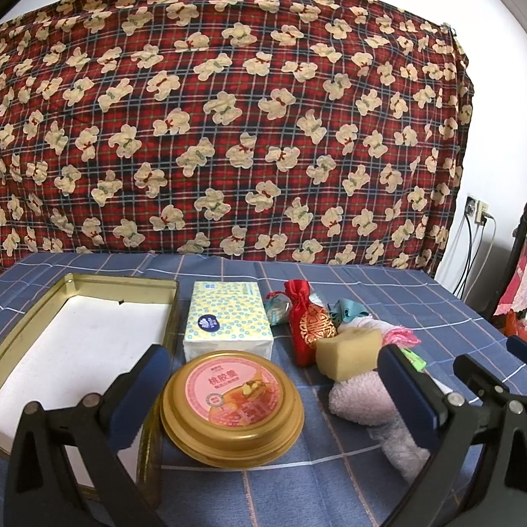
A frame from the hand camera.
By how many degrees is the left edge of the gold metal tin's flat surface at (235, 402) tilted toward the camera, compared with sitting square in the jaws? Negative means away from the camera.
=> 8
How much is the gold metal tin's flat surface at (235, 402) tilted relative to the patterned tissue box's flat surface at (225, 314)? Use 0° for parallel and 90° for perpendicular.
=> 4°
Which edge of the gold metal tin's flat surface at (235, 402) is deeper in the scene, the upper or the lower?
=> upper
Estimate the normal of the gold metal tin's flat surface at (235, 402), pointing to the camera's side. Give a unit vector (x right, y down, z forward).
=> [0.13, -0.93, -0.35]
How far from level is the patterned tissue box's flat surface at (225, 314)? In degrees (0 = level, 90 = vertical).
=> 3°
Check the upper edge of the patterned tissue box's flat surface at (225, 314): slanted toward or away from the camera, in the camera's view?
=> away
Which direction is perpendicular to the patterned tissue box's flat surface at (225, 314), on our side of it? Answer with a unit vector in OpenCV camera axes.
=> [0.10, -0.91, -0.40]
